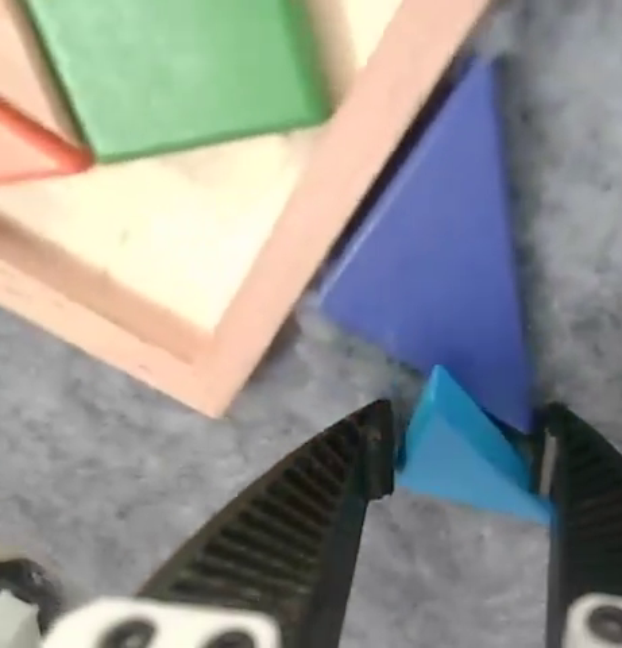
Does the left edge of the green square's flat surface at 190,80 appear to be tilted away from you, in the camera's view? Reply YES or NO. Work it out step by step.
Normal (right, down, forward): [-0.22, 0.51, -0.83]
Result: YES

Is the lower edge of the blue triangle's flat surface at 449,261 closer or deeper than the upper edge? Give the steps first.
Normal (right, down, forward): [-0.21, 0.49, -0.84]
Result: Deeper.

